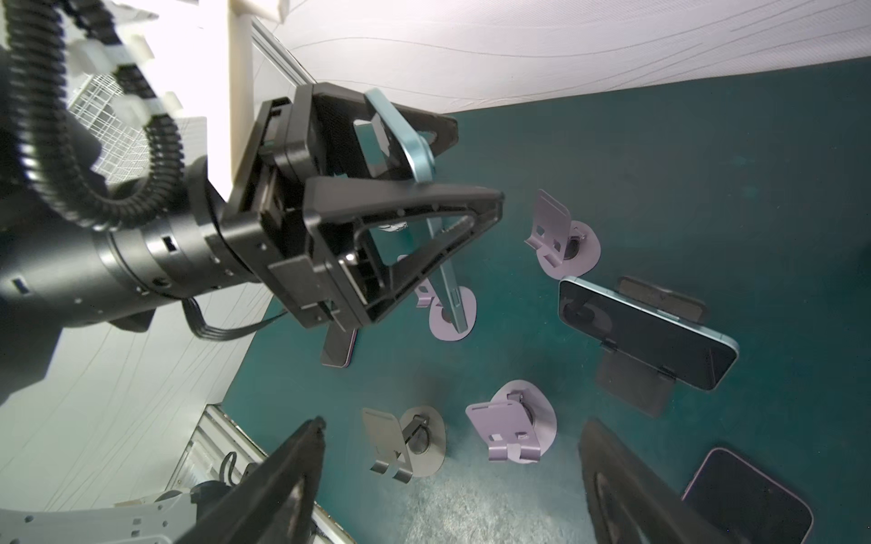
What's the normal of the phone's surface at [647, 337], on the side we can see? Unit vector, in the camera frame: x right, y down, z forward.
(-0.67, 0.61, -0.41)
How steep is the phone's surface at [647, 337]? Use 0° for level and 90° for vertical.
65 deg
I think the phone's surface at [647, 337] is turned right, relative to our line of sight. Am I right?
No
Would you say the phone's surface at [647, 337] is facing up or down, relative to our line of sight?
Down
